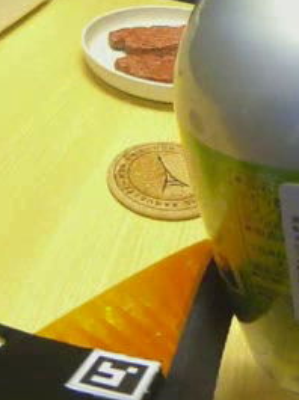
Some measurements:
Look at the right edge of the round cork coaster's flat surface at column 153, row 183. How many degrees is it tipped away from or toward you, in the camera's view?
Toward by 6°
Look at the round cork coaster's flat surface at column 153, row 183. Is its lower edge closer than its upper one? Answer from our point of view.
Yes
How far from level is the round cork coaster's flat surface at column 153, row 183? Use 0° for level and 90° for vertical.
3°
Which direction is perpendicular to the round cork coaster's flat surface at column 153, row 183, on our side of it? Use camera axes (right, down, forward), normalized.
[-0.08, -0.65, -0.75]
